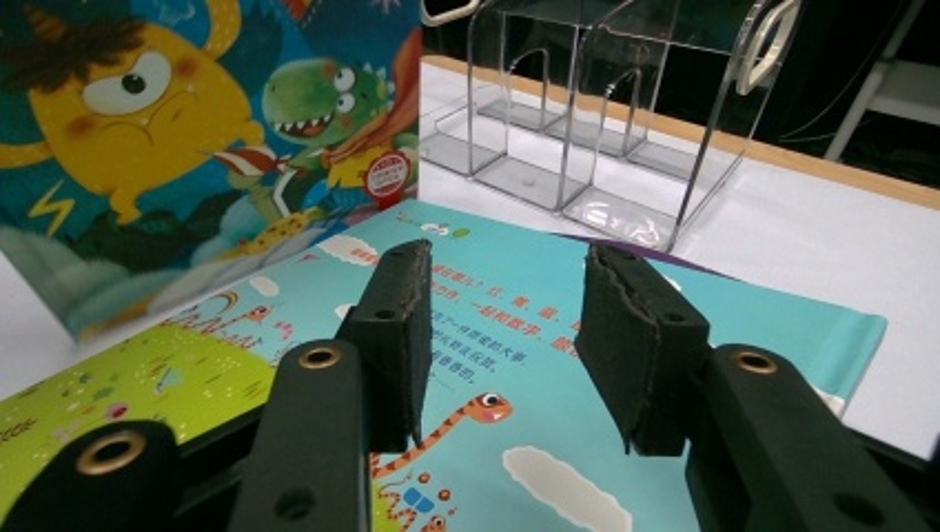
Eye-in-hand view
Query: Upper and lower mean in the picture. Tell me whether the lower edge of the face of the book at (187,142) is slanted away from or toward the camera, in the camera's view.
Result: away
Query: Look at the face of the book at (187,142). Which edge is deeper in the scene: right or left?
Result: right
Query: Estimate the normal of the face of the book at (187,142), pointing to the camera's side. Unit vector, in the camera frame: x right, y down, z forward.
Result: [0.64, 0.51, -0.58]
